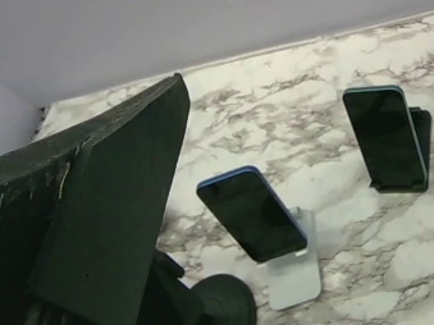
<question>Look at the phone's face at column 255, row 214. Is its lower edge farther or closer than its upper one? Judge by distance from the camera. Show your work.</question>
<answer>Normal (right, down, forward): x=-0.09, y=0.71, z=-0.70
Result: Farther.</answer>
